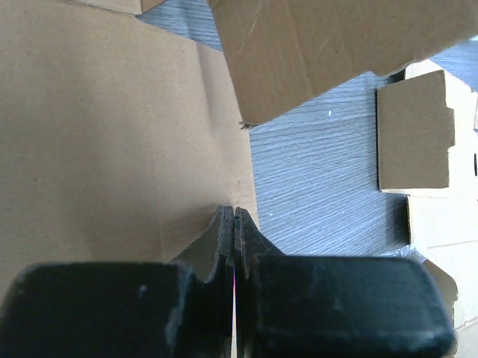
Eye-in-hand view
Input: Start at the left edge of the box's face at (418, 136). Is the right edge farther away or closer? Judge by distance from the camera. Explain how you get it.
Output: Normal (right, down, forward): (-0.81, -0.06, -0.59)
Result: closer
